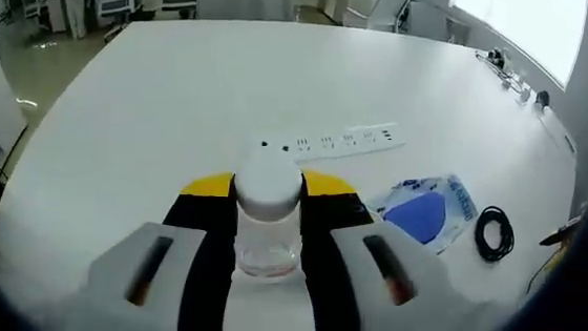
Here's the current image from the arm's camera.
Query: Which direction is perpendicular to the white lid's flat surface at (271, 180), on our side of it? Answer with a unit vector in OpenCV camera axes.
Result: x=0.06, y=-0.56, z=-0.83
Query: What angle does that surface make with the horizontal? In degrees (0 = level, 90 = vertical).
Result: 6°
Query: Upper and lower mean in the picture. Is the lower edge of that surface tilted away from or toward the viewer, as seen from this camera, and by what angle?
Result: toward by 30°
